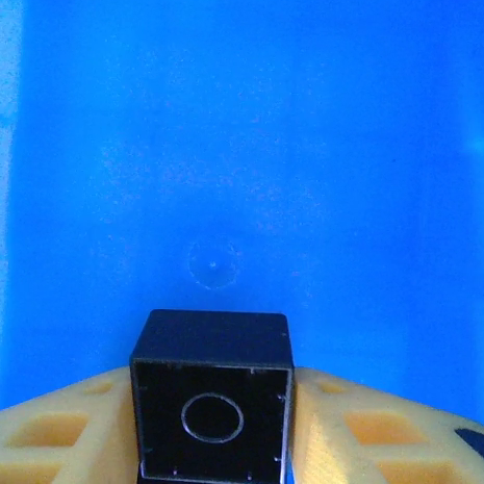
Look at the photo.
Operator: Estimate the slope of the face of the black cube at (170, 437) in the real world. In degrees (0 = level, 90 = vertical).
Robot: 15 degrees.
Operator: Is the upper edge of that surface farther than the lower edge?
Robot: Nope.
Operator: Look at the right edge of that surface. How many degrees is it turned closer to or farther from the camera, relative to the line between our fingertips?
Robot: Closer by 4 degrees.
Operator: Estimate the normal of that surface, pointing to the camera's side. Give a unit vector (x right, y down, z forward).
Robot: (0.00, 0.28, -0.96)
